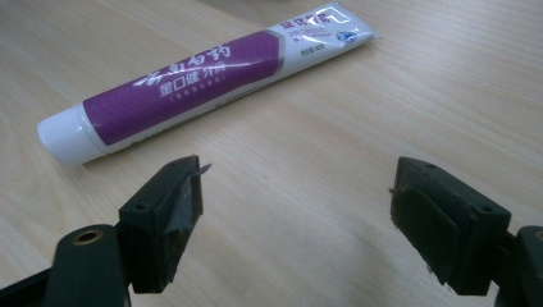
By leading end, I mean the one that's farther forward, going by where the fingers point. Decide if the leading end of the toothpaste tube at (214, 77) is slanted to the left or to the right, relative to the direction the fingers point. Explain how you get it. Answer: Ends: right (369, 11); left (48, 150)
Axis, left to right (right, down, forward): x=0.84, y=-0.46, z=0.27
Fingers: x=-0.01, y=-0.31, z=0.95
Result: to the right
